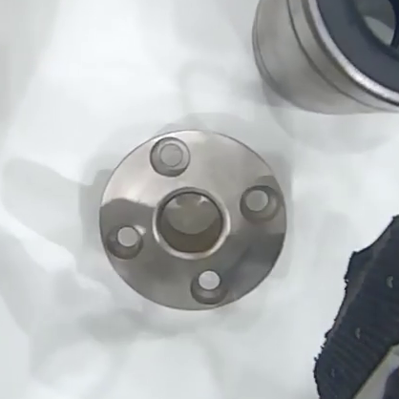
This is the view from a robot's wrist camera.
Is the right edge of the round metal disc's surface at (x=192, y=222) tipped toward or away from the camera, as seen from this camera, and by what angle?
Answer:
toward the camera by 2 deg
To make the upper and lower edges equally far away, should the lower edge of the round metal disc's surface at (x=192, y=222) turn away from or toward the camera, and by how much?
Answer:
turn it toward the camera by 10 deg
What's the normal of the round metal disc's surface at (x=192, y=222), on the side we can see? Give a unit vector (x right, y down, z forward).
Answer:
x=-0.02, y=0.12, z=-0.99
